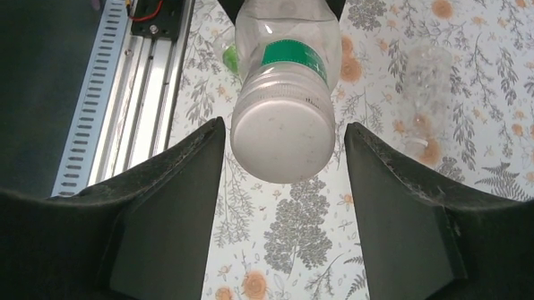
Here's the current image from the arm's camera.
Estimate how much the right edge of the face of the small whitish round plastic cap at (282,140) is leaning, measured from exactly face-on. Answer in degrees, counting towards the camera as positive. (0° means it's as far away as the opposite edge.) 0
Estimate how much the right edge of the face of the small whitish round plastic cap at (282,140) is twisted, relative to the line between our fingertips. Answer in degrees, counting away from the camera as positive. 1
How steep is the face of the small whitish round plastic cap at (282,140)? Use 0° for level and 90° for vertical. 43°
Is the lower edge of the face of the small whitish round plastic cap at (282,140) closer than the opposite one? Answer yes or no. no
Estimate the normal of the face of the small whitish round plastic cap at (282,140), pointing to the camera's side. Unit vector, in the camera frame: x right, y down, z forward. (-0.04, 0.54, -0.84)
